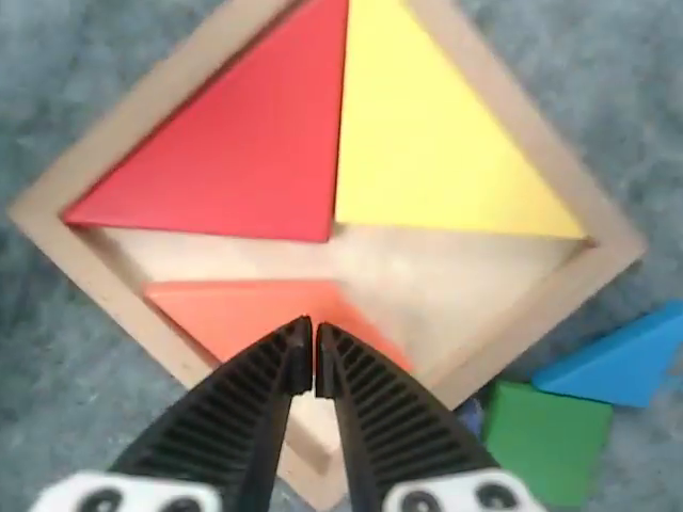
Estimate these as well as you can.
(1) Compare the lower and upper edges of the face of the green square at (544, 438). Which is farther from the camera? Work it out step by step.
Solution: Normal (right, down, forward): x=0.04, y=0.14, z=-0.99
Result: The lower edge.
